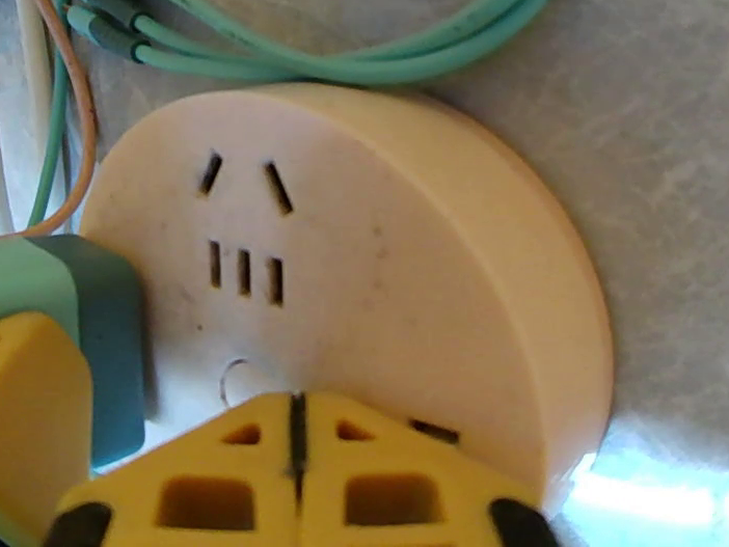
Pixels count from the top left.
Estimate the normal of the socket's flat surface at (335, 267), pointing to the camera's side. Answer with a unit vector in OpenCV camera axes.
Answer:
x=-0.55, y=0.27, z=-0.79
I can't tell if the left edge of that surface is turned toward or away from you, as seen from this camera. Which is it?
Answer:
Away from me
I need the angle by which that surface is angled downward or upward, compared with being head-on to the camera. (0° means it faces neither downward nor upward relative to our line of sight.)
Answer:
18 degrees downward
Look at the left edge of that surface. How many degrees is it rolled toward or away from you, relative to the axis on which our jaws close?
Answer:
40 degrees away from me
